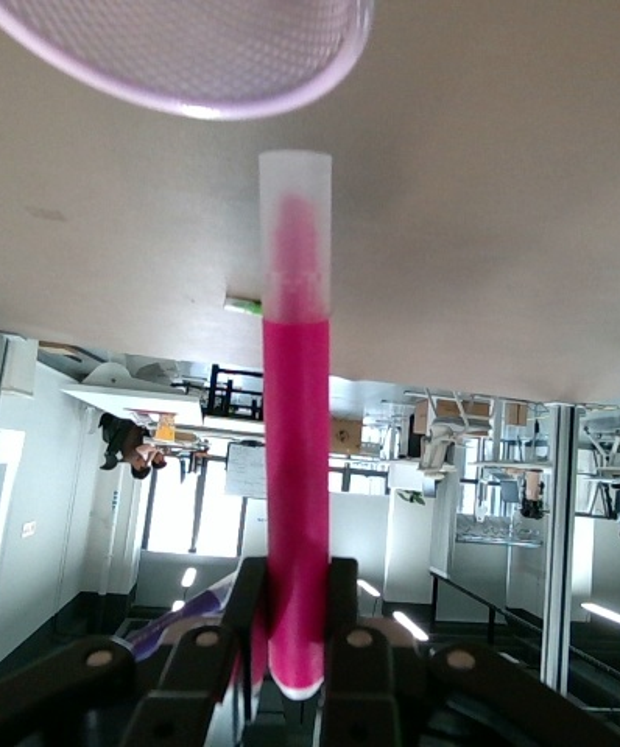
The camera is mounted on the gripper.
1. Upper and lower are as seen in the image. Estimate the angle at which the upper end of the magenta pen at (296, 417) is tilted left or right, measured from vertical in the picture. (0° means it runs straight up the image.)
0 degrees
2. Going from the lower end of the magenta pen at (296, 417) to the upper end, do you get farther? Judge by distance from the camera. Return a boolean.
false
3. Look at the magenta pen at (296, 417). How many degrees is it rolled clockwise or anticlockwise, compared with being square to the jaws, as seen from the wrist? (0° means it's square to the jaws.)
clockwise by 2 degrees
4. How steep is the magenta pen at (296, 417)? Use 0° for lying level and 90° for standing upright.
68 degrees
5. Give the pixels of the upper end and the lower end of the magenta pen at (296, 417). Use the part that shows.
(297, 151) and (296, 699)
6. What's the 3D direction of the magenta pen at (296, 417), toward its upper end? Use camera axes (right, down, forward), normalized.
[0.01, -0.98, -0.21]
